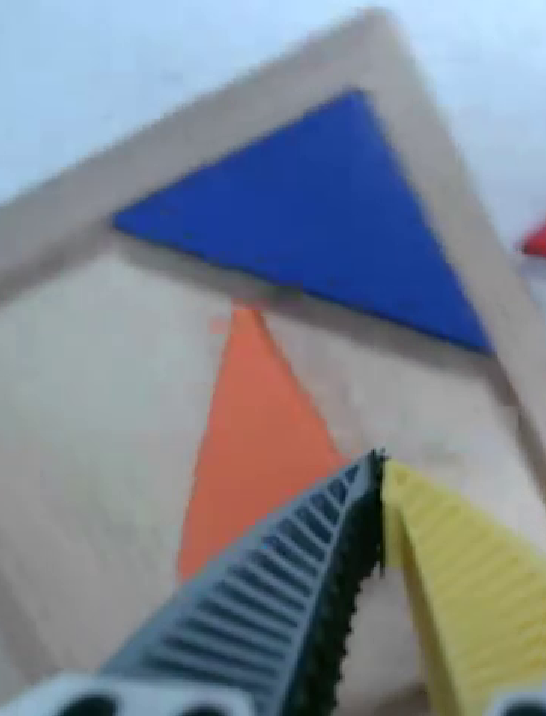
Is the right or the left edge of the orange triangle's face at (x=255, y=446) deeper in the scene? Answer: The left edge
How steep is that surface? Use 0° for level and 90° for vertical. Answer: 2°
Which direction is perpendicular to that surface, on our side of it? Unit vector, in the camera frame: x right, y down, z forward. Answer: x=-0.26, y=0.05, z=-0.97
